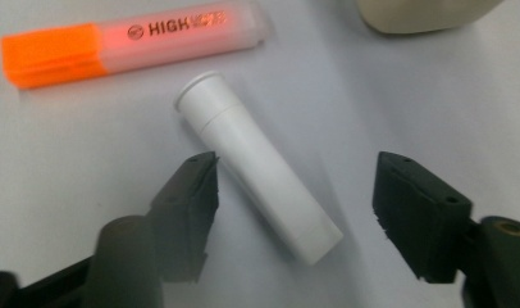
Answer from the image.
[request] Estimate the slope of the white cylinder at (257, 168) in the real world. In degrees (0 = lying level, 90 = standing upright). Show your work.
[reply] Ends: upper (190, 82); lower (325, 254)
Axis, lower to upper (right, down, forward): [-0.61, -0.78, 0.10]
Up: [0.07, -0.24, -0.97]
Result: 3 degrees
